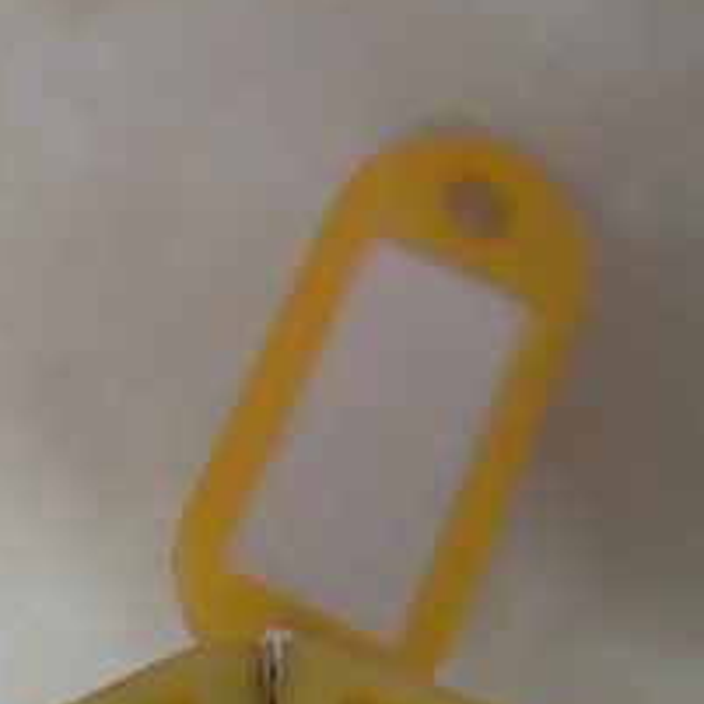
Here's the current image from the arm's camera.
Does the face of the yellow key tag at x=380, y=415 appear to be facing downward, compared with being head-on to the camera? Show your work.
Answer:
Normal (right, down, forward): x=0.03, y=0.17, z=-0.98
Result: yes
